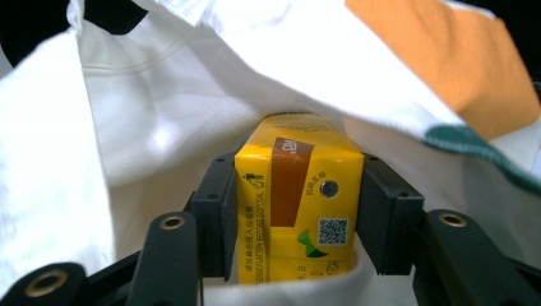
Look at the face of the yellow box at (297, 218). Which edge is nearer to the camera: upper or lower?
upper

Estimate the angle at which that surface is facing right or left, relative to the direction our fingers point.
2 degrees left

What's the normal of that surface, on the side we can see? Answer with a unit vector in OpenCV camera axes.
[-0.02, 0.26, -0.97]

